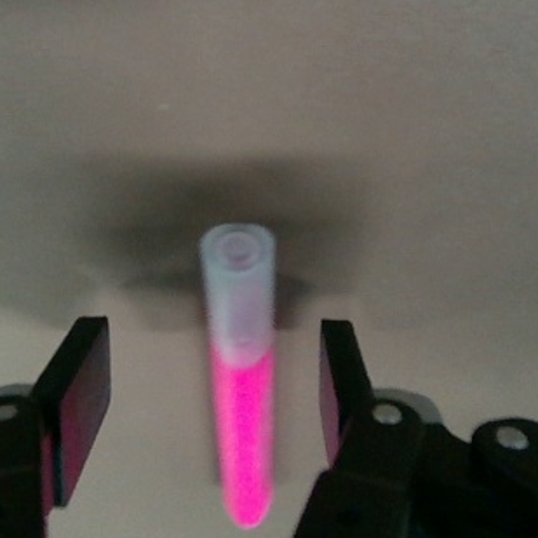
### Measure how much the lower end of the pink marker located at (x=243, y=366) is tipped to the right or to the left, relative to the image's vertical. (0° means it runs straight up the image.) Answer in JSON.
{"direction": "right", "degrees": 3}

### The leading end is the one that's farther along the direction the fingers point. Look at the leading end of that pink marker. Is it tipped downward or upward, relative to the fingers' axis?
down

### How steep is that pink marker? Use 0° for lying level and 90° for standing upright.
3°

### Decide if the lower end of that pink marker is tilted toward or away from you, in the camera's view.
away

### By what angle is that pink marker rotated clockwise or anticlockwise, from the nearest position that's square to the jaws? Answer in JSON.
{"direction": "none", "degrees": 0}

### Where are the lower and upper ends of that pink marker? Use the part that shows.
(x=251, y=528) and (x=236, y=223)

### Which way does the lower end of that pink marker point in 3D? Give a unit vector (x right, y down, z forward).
[0.01, 0.68, 0.74]

